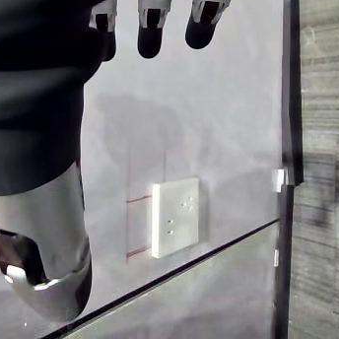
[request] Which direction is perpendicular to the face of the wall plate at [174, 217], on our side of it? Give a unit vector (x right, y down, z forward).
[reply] (0.79, 0.09, -0.61)
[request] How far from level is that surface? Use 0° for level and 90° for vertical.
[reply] 90 degrees.
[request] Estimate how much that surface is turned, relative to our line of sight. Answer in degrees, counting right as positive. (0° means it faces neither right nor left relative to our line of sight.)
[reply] 54
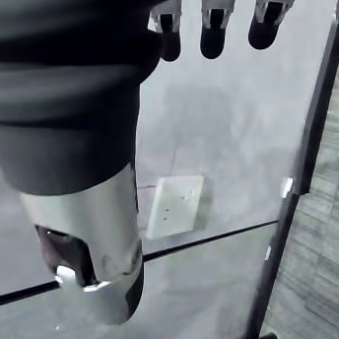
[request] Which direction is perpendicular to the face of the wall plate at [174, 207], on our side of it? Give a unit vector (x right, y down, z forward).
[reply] (0.65, 0.32, -0.69)
